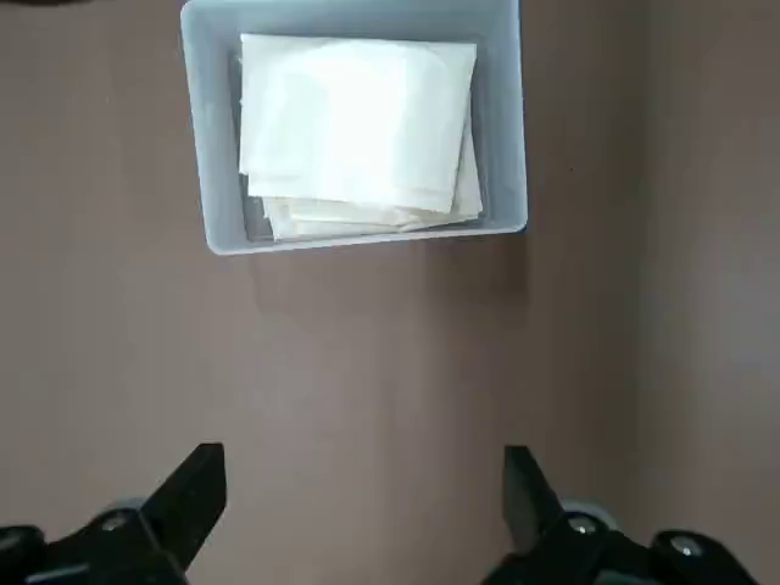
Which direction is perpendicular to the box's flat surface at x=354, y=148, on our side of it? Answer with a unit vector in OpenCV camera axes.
[0.00, 0.07, -1.00]
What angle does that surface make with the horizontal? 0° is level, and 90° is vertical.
1°
